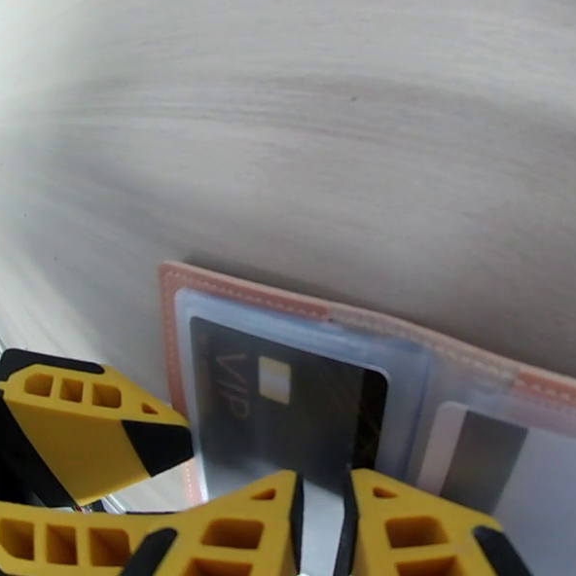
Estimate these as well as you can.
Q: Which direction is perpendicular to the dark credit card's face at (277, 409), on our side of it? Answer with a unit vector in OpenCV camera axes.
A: x=-0.56, y=0.19, z=-0.81
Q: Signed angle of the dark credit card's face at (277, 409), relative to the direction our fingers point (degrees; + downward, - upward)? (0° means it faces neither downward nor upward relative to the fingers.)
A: -15
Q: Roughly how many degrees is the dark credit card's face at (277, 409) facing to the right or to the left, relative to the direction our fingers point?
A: left by 29°
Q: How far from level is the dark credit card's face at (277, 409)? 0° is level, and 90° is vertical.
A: 4°
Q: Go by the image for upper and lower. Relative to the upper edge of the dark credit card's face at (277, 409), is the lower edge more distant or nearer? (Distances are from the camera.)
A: more distant
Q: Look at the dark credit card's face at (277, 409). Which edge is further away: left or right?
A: left
